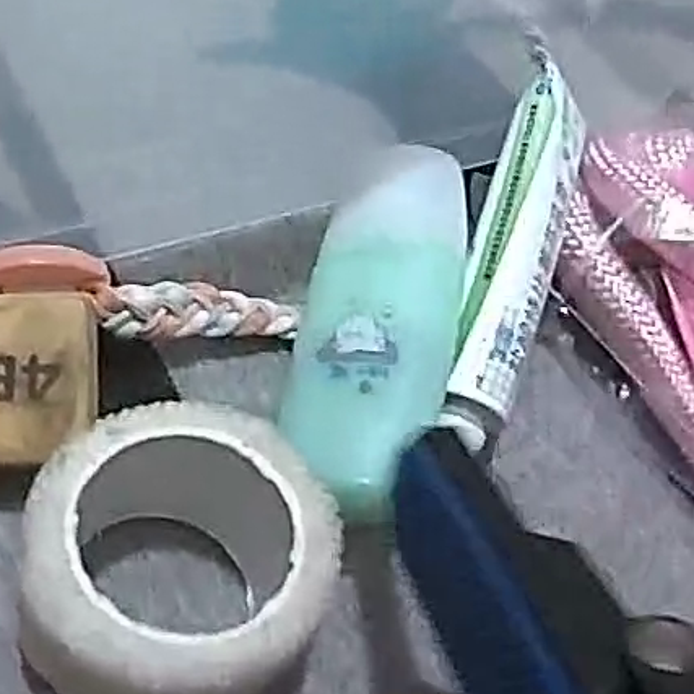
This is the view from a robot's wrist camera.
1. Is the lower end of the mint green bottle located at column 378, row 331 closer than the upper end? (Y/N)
Y
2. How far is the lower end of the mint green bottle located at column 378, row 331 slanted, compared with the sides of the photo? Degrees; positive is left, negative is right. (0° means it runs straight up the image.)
15
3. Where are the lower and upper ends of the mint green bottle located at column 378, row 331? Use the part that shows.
column 324, row 513 and column 424, row 147
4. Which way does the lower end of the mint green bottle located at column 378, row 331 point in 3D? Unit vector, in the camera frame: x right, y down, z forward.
x=-0.23, y=0.79, z=-0.56
